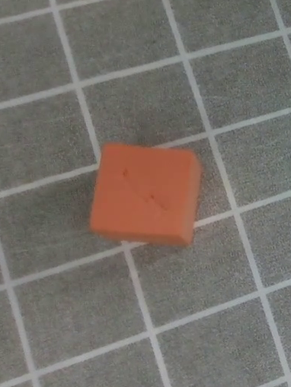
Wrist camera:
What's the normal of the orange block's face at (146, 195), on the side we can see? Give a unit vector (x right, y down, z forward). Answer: [-0.15, -0.20, -0.97]
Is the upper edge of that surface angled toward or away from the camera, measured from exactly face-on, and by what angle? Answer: Away from the camera by 11°
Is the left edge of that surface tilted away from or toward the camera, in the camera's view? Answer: Away from the camera
